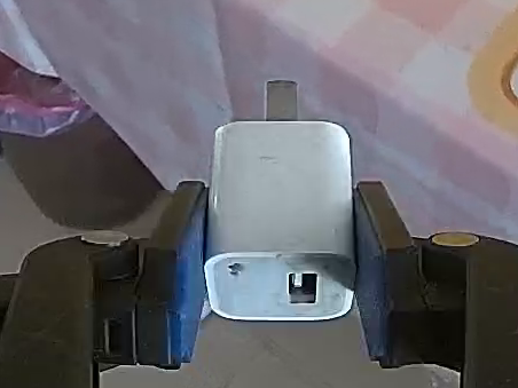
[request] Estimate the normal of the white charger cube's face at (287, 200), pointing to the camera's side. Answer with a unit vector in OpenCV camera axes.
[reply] x=0.00, y=-0.54, z=-0.84
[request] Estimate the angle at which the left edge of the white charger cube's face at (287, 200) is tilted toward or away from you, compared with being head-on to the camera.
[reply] toward by 2 deg
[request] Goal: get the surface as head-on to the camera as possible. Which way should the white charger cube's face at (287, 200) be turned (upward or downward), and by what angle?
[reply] turn it down by 32 deg
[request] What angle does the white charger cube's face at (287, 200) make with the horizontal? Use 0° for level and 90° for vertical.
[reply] 3 deg
